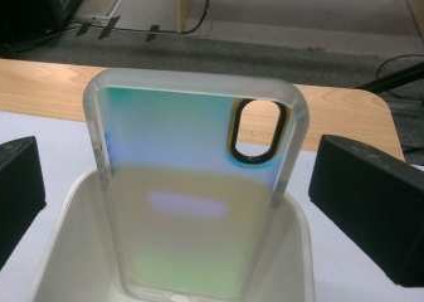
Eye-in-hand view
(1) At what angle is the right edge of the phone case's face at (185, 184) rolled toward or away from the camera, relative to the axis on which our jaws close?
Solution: 9° toward the camera.
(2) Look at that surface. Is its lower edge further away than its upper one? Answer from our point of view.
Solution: Yes.
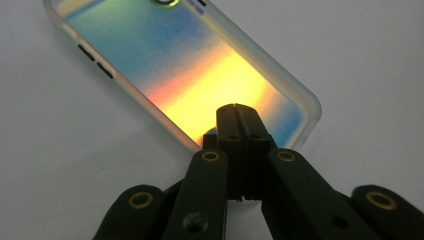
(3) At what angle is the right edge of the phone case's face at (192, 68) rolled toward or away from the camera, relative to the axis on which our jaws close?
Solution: 13° away from the camera.
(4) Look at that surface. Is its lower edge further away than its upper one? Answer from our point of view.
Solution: No.
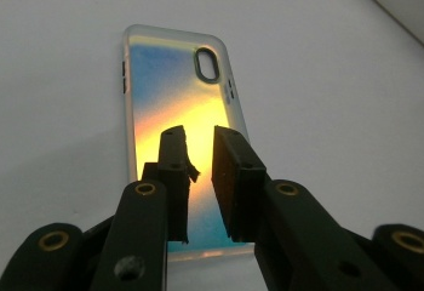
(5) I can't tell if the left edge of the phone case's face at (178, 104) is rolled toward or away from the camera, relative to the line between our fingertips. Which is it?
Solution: Toward the camera.
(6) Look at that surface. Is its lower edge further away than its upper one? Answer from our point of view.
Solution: No.
